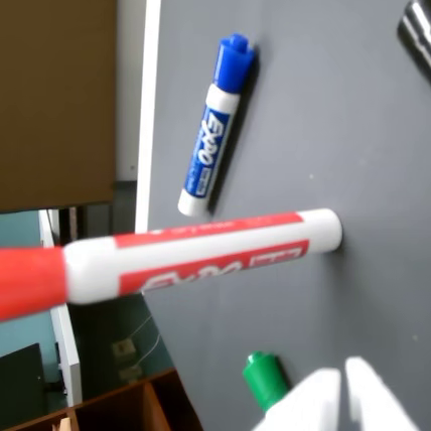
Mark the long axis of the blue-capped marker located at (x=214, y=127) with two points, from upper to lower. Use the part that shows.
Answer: (x=239, y=34) and (x=190, y=216)
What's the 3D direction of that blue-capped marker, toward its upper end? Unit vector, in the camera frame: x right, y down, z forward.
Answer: (0.21, -0.69, -0.69)
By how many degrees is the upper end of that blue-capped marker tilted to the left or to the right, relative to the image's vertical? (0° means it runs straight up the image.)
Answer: to the right by 15°
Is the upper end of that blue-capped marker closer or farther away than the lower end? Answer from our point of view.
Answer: closer
